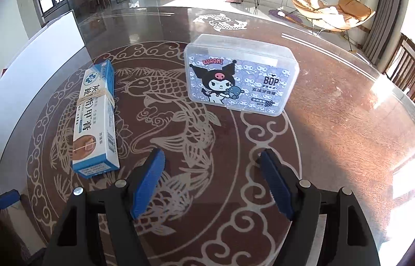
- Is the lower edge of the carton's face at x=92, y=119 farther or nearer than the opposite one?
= Nearer.
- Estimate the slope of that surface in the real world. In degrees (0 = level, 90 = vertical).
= 1 deg.
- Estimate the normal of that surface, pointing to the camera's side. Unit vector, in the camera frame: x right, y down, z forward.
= [-0.01, -0.48, -0.88]
